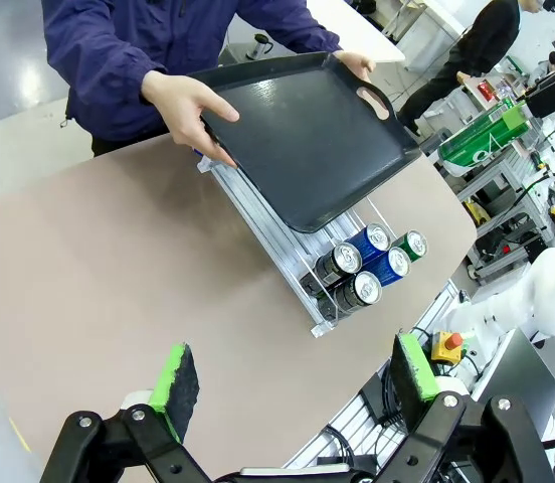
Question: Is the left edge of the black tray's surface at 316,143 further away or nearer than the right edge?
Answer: Nearer.

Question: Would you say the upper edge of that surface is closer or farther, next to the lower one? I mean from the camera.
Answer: Farther.

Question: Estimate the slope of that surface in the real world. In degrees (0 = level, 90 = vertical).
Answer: 1°.

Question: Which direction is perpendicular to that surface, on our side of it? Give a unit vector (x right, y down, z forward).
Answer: [0.40, -0.43, -0.81]

